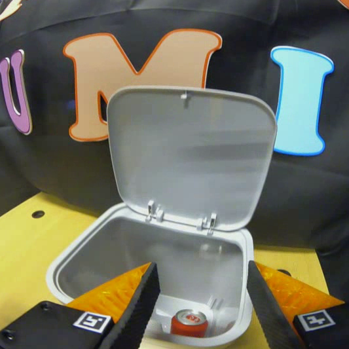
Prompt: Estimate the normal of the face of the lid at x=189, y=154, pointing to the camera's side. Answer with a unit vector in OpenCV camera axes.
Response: x=-0.32, y=0.48, z=-0.81

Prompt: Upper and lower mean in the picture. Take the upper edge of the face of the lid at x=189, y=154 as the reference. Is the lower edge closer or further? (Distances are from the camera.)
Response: further

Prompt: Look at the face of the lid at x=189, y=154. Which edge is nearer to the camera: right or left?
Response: right

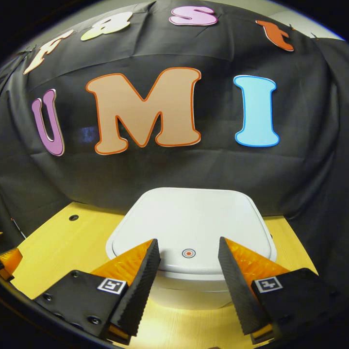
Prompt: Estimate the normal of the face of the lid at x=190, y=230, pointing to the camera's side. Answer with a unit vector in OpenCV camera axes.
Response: x=-0.03, y=-0.91, z=-0.41

